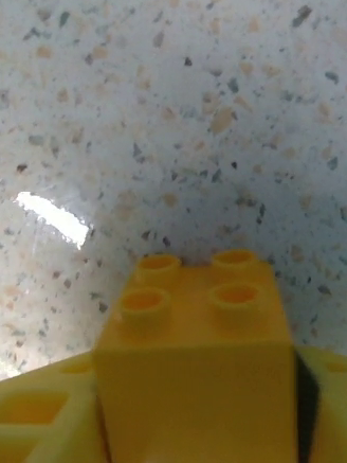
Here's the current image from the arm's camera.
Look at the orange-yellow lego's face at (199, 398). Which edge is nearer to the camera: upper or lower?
Upper.
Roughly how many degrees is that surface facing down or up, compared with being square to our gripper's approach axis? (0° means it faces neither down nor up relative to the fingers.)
8 degrees up.
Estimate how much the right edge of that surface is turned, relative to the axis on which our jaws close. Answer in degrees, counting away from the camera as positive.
0
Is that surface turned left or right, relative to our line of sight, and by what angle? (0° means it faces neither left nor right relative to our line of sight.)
1 degree left.
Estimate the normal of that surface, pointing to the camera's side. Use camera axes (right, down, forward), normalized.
(-0.07, 0.35, -0.94)
